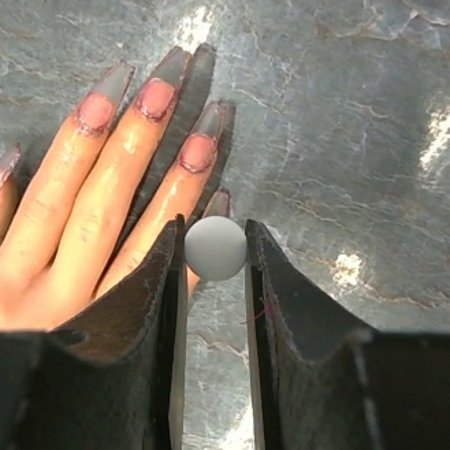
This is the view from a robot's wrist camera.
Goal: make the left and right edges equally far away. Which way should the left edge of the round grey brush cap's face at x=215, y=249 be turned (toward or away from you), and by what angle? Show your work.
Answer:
Normal (right, down, forward): x=-0.06, y=-0.07, z=-1.00
Result: Turn it 4° toward me.
